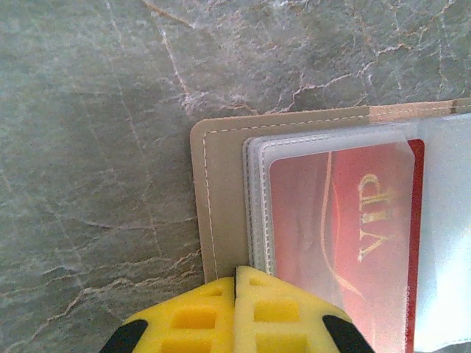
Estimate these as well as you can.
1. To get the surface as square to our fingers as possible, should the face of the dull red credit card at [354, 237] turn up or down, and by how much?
Turn it 15° down
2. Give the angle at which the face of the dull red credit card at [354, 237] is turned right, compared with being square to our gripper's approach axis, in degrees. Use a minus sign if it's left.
19
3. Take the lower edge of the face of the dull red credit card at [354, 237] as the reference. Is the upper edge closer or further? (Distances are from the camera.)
Closer
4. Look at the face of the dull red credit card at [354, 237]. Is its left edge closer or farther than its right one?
Closer
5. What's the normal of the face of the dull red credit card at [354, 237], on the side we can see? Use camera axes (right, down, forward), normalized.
[0.30, 0.17, -0.94]
